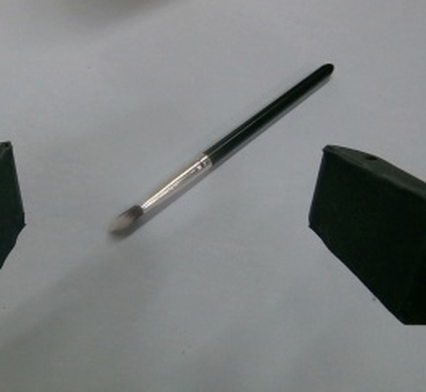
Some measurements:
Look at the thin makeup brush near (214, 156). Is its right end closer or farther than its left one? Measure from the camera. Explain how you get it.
Ends: right (333, 66); left (111, 232)
Axis, left to right (right, down, forward): x=0.69, y=-0.56, z=0.46
Result: Farther.
